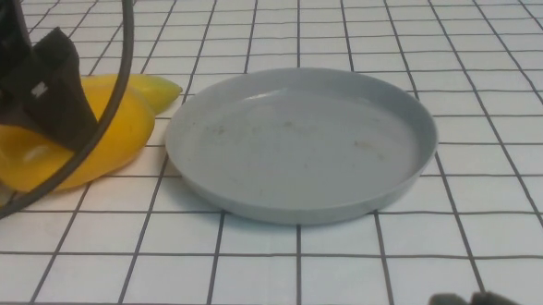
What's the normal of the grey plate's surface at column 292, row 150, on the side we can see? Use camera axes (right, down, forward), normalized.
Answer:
[-0.01, -0.83, -0.55]
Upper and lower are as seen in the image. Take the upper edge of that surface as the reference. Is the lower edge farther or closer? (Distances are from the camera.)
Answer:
Closer
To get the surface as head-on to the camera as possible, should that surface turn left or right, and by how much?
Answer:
Turn it 1 deg left
